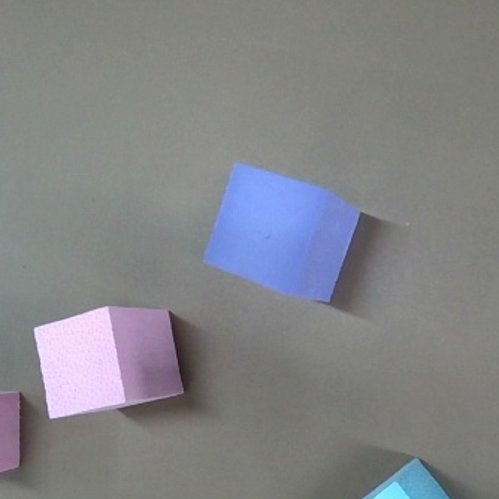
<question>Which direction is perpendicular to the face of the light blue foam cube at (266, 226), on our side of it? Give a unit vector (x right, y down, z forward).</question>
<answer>x=-0.44, y=-0.13, z=-0.89</answer>
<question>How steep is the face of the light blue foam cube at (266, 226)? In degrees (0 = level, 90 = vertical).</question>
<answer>1 degree.</answer>
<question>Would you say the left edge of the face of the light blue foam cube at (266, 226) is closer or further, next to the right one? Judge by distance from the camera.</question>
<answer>Further.</answer>
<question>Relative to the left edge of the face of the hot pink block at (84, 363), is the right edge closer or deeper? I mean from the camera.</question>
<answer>Closer.</answer>
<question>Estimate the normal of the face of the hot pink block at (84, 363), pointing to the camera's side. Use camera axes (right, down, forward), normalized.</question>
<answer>x=-0.46, y=-0.13, z=-0.88</answer>
